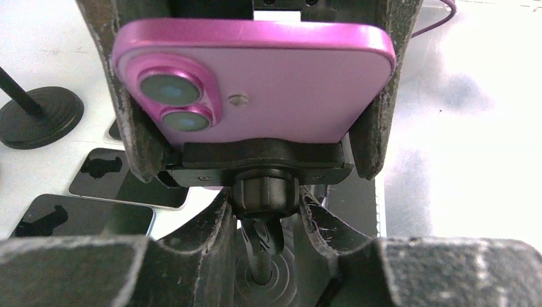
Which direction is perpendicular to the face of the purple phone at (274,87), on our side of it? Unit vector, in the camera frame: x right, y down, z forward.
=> [0.03, 0.92, -0.40]
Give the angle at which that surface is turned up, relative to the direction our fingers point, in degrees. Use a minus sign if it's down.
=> -16
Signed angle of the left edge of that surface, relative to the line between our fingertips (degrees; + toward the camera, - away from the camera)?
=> 2
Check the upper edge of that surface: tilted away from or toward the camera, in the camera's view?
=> Toward.
